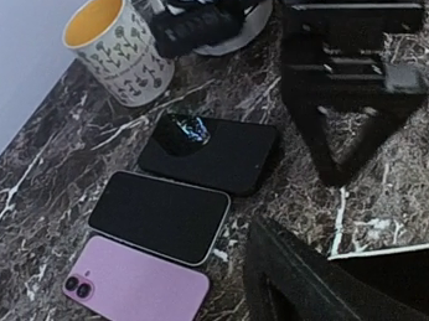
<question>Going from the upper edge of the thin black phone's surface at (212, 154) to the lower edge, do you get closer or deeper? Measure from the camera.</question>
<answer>Closer</answer>
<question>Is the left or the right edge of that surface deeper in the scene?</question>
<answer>The left edge</answer>
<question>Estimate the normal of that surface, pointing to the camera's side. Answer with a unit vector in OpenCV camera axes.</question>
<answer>[-0.41, -0.49, -0.77]</answer>
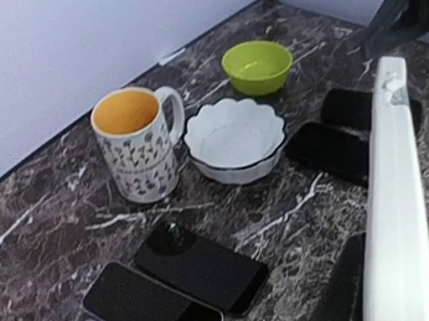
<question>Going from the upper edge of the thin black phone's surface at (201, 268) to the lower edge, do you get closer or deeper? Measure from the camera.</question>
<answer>Closer</answer>
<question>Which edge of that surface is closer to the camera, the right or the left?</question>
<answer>The right edge</answer>
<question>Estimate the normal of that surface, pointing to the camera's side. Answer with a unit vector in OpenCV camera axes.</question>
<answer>[-0.13, -0.70, -0.70]</answer>
